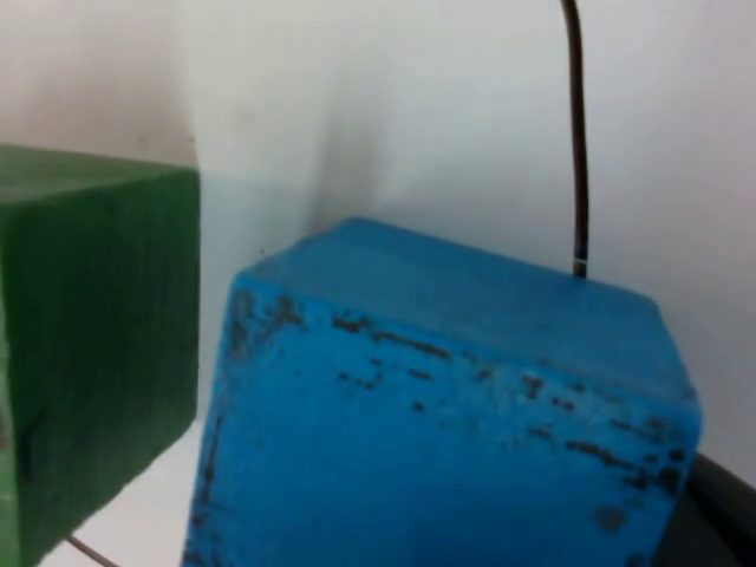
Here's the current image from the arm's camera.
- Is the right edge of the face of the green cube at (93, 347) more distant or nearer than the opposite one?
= more distant
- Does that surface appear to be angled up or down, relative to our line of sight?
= down
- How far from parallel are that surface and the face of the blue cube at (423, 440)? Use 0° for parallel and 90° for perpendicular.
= 89 deg
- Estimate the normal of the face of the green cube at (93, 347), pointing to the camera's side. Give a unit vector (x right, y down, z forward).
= (0.97, 0.13, -0.18)
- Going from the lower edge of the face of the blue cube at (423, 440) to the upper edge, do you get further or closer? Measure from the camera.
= closer
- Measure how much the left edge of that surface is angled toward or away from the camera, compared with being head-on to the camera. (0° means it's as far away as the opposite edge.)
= away by 8 deg
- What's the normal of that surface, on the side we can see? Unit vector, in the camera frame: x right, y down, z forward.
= (-0.19, 0.24, -0.95)
